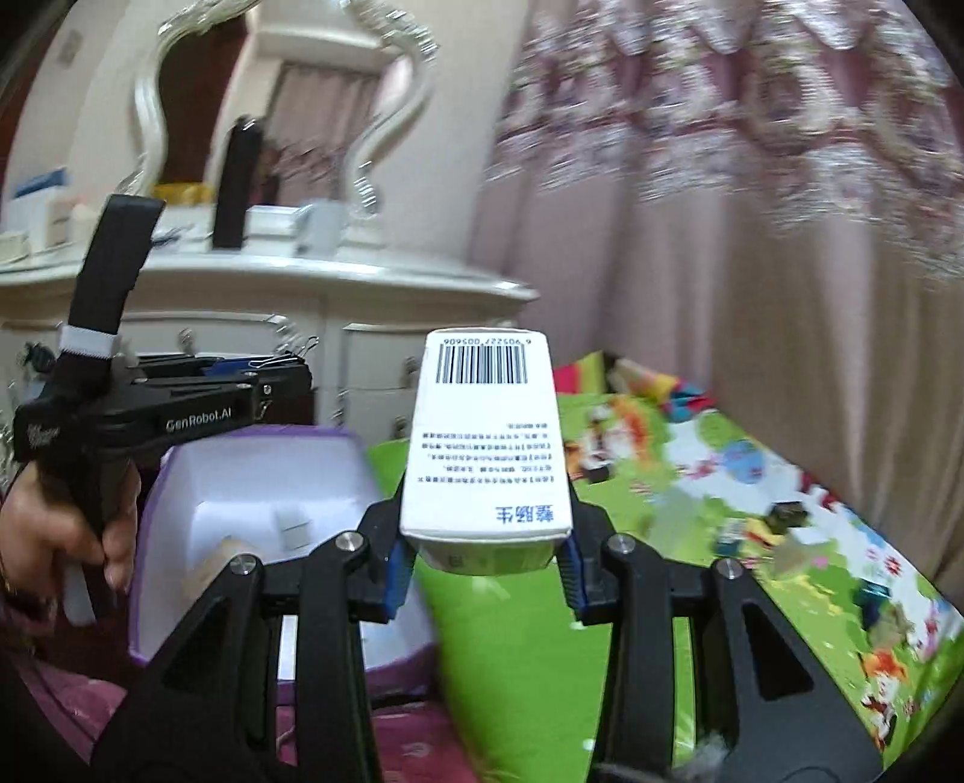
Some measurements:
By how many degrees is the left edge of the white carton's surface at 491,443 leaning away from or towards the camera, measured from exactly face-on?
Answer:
towards the camera by 1 degree
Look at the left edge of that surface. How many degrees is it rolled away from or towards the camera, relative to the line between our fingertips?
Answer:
0 degrees
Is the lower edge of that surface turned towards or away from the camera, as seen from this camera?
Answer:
towards the camera
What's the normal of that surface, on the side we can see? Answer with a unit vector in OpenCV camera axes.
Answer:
(0.00, -0.57, -0.82)
